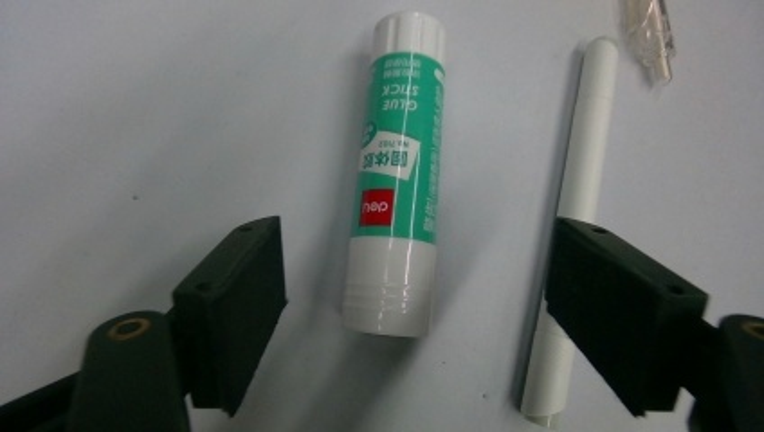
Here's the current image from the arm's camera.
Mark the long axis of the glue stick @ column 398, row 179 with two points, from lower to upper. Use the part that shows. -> column 383, row 334 and column 413, row 12
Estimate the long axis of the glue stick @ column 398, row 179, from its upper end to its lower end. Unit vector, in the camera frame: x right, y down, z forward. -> [-0.10, 0.98, -0.16]
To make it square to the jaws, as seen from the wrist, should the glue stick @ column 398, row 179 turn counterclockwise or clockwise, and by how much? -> Turn it 6° counterclockwise.
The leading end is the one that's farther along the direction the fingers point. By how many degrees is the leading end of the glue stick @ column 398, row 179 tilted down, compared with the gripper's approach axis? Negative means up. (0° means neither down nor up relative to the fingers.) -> -63
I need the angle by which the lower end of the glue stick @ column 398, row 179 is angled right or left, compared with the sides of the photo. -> 5° left.
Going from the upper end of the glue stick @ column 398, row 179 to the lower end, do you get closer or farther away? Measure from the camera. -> Closer.
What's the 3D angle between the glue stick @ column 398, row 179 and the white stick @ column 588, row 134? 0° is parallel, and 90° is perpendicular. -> 11°.
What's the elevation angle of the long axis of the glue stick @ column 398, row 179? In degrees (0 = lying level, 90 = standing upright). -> 2°.
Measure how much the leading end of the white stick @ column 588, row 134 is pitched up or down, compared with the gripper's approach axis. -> 60° up.
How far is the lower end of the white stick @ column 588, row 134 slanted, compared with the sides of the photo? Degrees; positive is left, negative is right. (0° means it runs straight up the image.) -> 10
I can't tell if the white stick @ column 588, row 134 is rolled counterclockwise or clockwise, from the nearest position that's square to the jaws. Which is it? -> Clockwise.
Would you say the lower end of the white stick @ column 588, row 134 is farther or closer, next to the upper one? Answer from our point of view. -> Closer.
